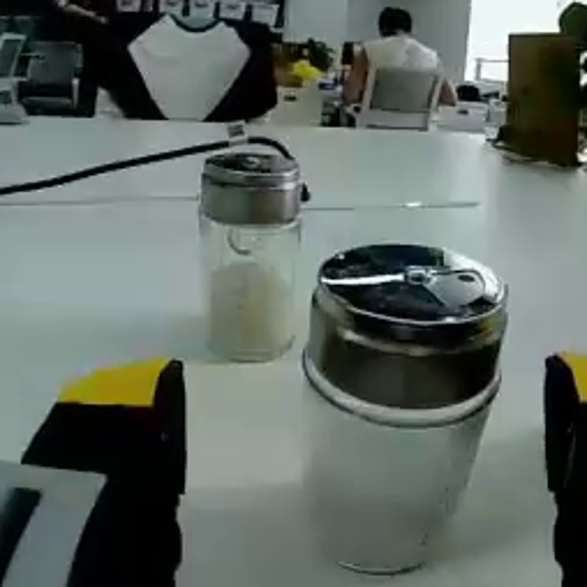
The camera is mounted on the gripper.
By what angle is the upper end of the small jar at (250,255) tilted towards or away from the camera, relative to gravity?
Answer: Away by 2 degrees.
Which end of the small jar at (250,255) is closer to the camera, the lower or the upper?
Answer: Upper.
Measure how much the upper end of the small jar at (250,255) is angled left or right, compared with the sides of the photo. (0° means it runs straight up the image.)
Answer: 0 degrees.
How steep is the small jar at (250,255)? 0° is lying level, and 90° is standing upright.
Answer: 88 degrees.
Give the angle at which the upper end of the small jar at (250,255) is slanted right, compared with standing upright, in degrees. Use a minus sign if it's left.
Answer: -1
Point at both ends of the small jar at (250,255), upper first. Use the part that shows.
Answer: (252,150) and (251,359)
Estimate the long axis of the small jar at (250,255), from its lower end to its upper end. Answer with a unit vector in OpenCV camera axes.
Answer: (0.03, -0.91, -0.42)
